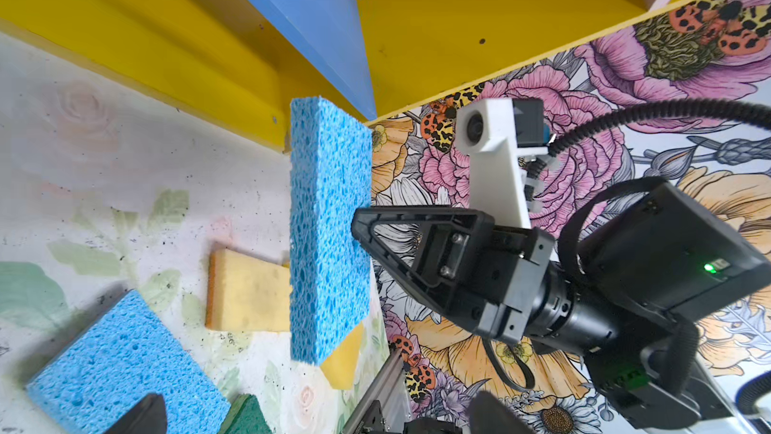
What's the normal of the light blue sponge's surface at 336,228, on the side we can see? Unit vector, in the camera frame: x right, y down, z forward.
x=0.96, y=0.04, z=-0.29
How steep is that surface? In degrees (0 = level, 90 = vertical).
14°
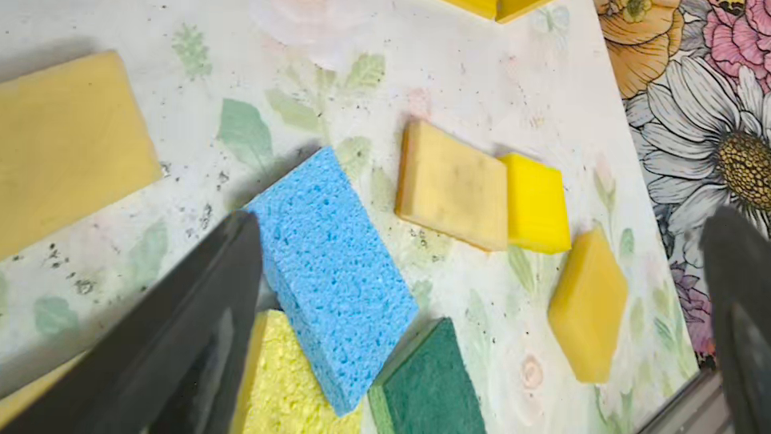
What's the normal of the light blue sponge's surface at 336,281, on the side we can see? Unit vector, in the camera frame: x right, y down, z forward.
x=0.66, y=-0.30, z=-0.69
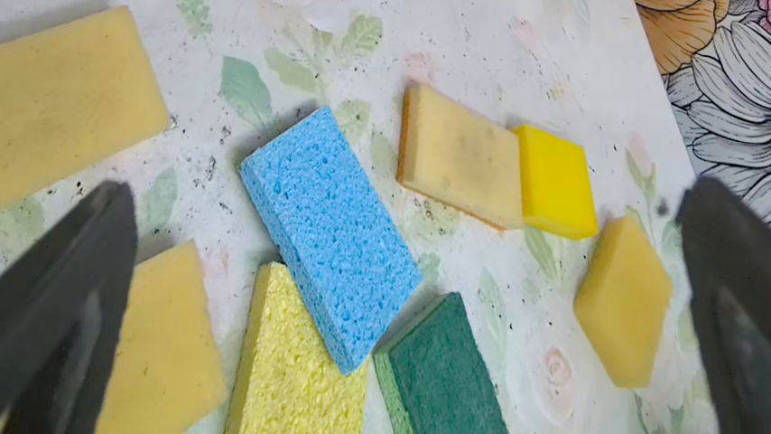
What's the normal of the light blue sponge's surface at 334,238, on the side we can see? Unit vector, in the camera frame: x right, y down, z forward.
x=0.63, y=-0.30, z=-0.72
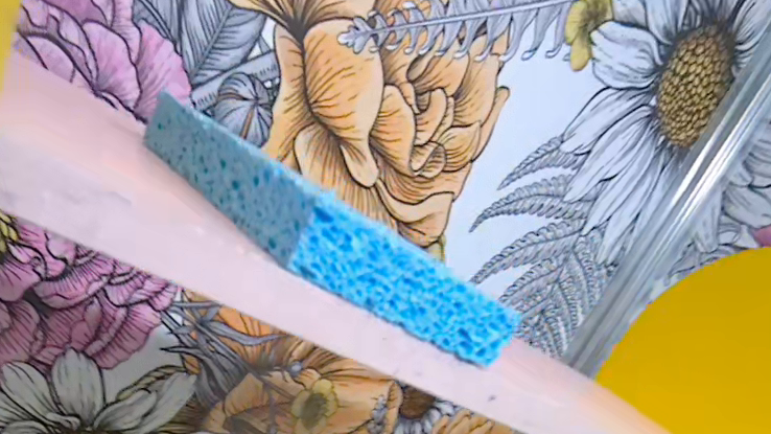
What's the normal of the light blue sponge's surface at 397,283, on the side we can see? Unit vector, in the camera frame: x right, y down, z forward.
x=0.52, y=0.31, z=-0.80
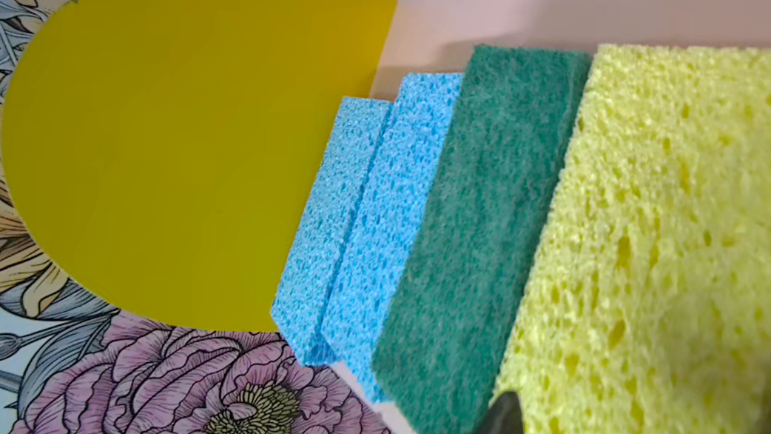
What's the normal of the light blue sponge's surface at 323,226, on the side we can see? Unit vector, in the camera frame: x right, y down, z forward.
x=-0.91, y=-0.20, z=-0.36
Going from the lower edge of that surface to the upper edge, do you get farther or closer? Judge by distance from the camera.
Farther
